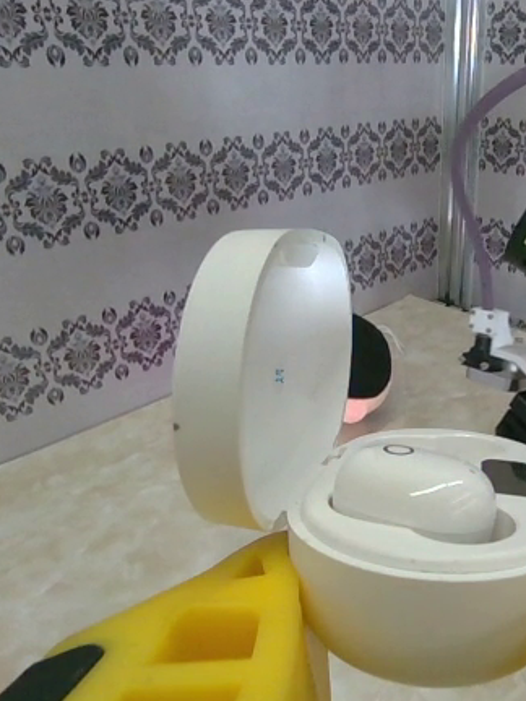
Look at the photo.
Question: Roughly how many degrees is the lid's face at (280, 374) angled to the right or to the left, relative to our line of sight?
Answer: Right by 71 degrees

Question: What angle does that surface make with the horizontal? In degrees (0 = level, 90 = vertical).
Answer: 88 degrees

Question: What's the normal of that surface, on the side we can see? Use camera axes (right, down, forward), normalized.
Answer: x=0.94, y=0.04, z=-0.35

